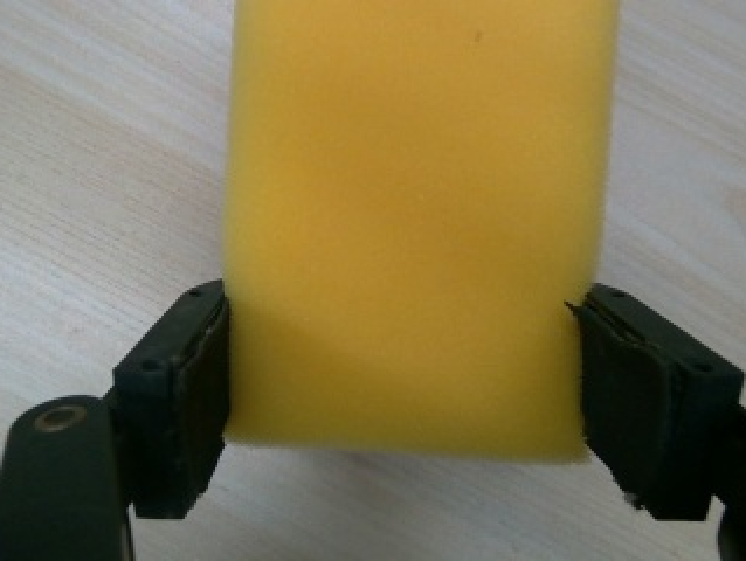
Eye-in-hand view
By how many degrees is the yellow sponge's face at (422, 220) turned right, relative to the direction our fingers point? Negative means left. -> -3
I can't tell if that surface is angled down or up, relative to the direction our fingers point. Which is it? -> Up.
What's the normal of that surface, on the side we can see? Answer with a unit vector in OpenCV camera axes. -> (-0.01, 0.04, -1.00)
